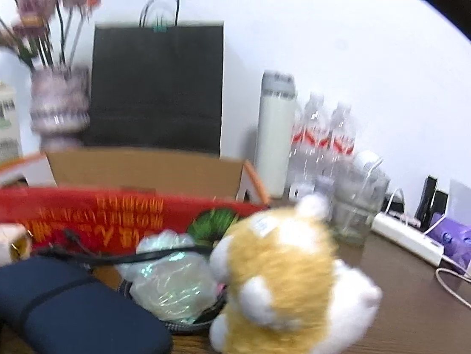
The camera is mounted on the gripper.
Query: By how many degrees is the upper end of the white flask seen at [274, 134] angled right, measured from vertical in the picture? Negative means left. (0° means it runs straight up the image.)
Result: 4
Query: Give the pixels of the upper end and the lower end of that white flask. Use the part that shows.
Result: [277, 72] and [268, 196]
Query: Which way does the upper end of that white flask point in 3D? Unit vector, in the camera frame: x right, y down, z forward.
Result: x=0.11, y=-0.98, z=-0.16
